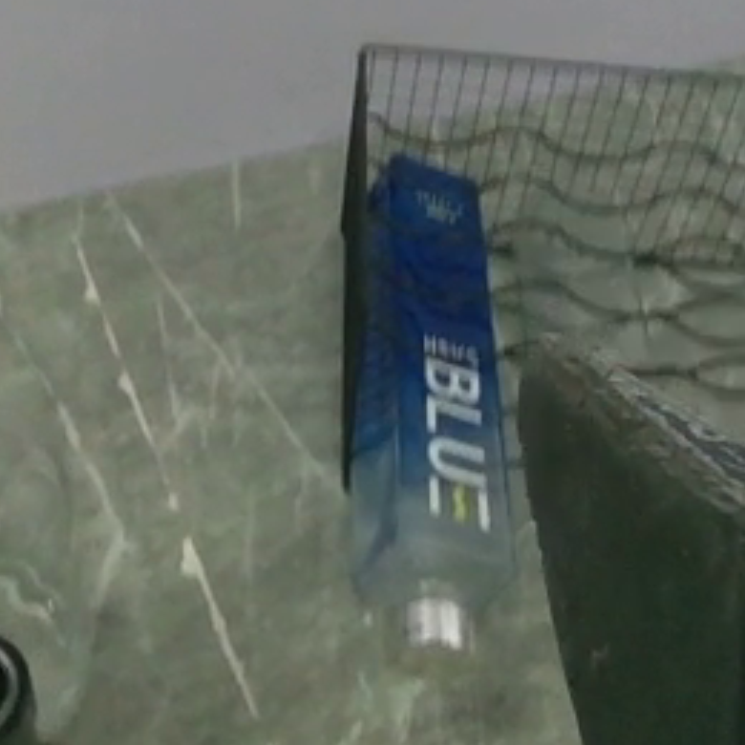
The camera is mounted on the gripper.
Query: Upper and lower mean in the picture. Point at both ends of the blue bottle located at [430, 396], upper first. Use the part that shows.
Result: [424, 155] and [435, 651]
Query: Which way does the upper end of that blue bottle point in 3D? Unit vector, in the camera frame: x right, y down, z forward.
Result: x=0.02, y=-0.76, z=0.65
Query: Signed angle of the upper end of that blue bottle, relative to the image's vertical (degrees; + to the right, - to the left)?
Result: -1
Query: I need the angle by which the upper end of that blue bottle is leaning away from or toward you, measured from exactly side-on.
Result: Away by 41 deg
